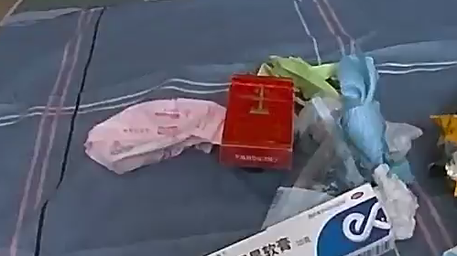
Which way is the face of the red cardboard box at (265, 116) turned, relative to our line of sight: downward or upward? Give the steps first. Normal (right, down, forward): [0.00, -0.71, -0.71]
Result: up
